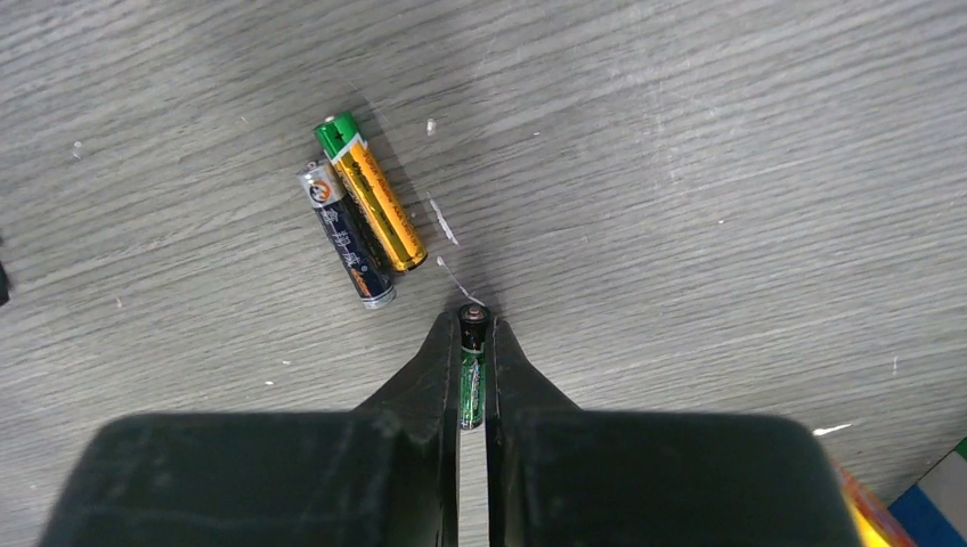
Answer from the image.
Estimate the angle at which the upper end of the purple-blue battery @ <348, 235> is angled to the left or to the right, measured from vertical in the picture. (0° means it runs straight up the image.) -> left by 27°
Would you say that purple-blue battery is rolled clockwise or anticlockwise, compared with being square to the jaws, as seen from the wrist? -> anticlockwise
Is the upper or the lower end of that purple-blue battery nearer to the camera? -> upper
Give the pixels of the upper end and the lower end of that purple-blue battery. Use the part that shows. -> <310, 162> and <384, 305>
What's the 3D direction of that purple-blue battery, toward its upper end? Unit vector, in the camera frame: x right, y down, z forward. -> (-0.33, -0.84, -0.43)
